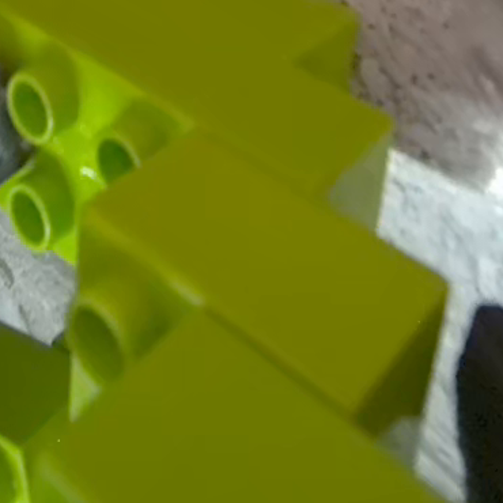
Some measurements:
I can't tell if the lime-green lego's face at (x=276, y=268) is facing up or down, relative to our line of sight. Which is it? Up
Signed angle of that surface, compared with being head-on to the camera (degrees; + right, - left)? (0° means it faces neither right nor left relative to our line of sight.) 7
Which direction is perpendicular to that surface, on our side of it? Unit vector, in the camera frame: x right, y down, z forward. x=0.07, y=-0.65, z=-0.76
